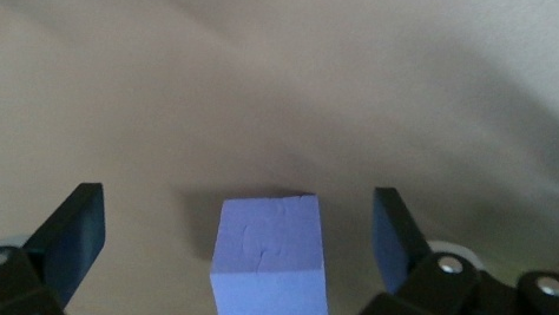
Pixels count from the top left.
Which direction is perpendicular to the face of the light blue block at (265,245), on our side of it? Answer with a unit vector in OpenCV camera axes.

(-0.08, -0.80, -0.59)

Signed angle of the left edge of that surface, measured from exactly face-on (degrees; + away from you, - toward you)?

7

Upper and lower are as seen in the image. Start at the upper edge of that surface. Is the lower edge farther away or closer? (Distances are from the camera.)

closer

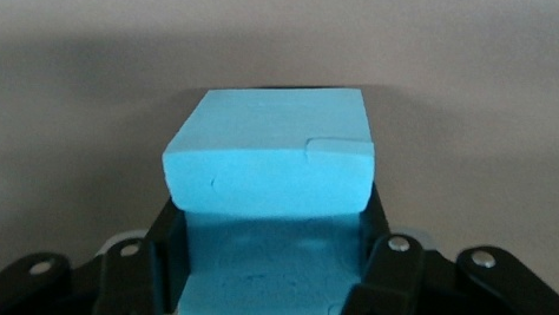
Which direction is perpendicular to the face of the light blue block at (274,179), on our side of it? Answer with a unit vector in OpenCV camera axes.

(-0.10, 0.48, -0.87)

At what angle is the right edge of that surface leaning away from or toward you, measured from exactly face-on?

7 degrees toward

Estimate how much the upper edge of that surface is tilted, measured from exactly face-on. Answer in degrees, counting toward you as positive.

31

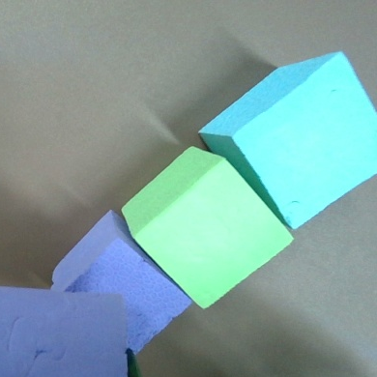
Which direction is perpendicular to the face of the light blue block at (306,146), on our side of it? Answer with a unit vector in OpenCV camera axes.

(0.25, 0.25, -0.94)

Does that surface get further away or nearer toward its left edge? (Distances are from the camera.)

nearer

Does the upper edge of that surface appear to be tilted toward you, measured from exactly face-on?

yes

